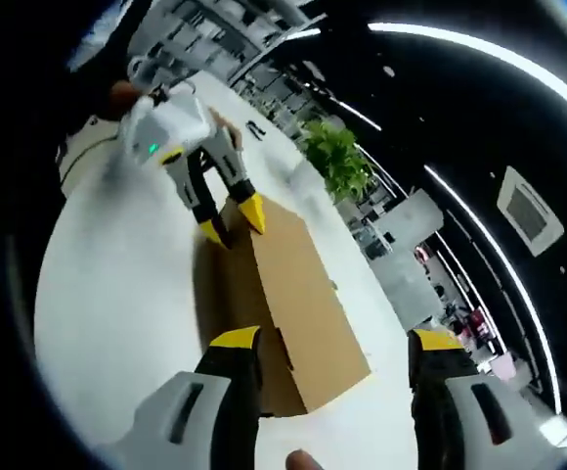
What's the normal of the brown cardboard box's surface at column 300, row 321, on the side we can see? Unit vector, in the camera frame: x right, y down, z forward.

x=0.70, y=-0.58, z=-0.41

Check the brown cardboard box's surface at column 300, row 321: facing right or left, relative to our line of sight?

Right.

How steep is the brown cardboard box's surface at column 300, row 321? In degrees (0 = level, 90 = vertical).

1 deg.

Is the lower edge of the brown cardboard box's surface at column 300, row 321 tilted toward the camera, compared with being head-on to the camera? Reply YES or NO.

YES

